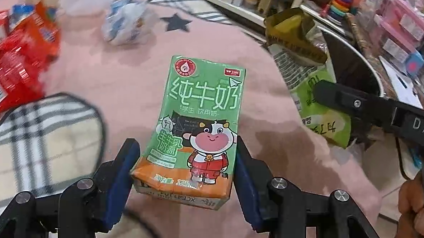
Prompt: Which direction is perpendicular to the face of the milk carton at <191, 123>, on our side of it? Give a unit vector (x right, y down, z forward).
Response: x=0.17, y=-0.45, z=-0.88

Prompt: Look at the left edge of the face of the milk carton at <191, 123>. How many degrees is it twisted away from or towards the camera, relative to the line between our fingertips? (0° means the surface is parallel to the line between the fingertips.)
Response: towards by 2°

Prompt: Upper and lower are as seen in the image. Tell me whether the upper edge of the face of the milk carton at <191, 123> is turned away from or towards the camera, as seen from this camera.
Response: away

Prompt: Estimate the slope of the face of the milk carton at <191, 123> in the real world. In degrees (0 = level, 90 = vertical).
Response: 11°

